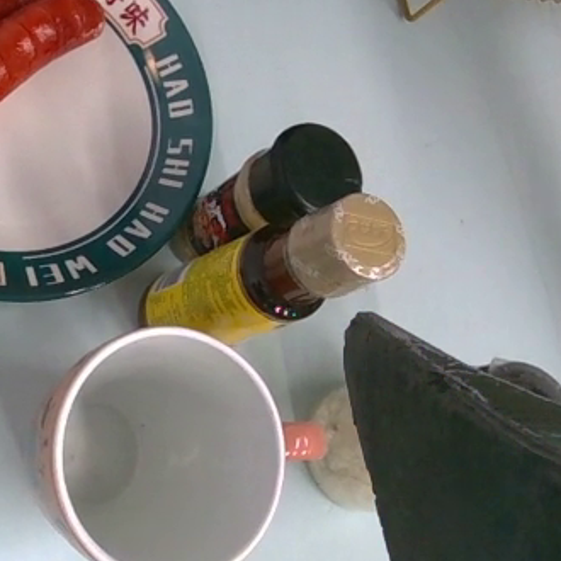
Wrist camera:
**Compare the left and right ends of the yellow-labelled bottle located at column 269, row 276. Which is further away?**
the left end

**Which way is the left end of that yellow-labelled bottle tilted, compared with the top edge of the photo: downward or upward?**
downward

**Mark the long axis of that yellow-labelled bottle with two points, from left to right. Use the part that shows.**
column 141, row 321 and column 403, row 228

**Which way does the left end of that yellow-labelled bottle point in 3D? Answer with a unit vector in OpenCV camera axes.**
x=-0.60, y=0.21, z=0.78

